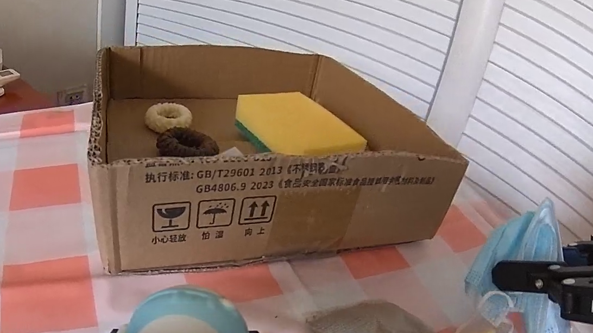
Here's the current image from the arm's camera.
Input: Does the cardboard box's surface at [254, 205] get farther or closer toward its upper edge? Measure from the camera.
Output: closer
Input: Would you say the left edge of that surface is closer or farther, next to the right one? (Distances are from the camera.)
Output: closer
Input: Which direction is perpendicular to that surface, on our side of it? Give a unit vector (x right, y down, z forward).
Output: (0.39, 0.53, -0.75)
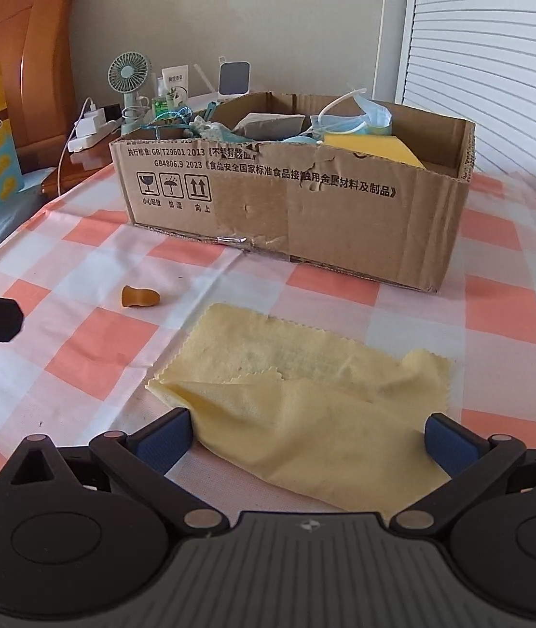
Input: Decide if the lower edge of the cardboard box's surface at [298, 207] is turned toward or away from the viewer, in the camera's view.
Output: away
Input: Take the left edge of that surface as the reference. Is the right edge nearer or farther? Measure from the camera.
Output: nearer
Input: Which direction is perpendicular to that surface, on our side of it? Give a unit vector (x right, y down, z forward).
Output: (-0.45, 0.64, -0.62)
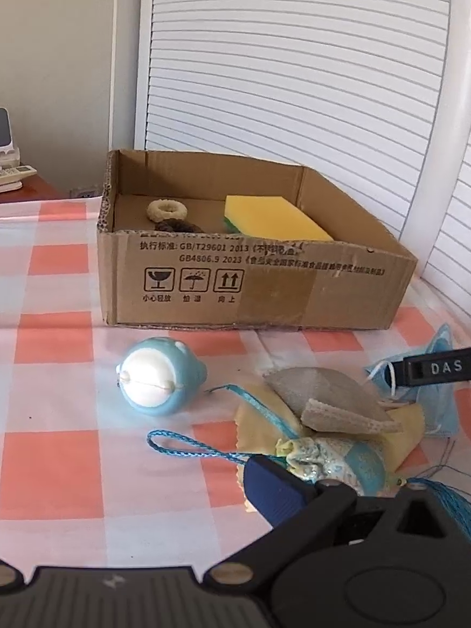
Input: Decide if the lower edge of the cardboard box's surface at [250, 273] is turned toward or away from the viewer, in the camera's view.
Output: away
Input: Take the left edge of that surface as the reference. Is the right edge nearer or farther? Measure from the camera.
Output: farther
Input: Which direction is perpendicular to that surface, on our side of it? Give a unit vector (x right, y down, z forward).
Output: (0.22, 0.62, -0.75)
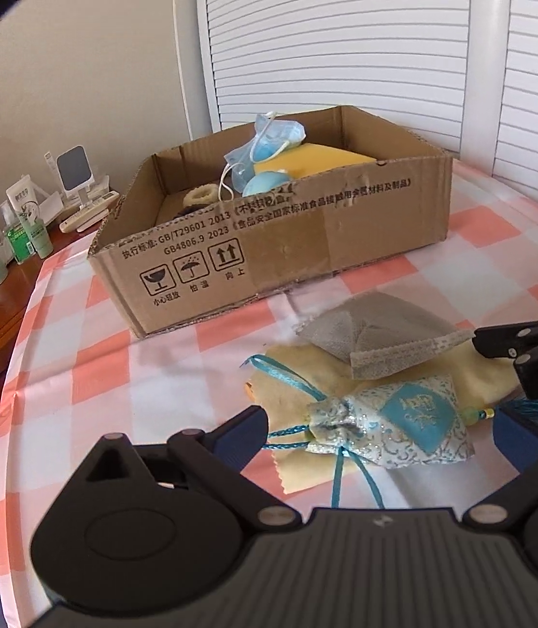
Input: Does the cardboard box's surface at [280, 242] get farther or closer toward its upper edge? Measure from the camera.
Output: closer
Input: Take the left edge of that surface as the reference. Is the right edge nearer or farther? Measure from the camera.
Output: farther
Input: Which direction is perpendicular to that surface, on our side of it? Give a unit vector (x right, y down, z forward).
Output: (0.20, 0.64, -0.74)
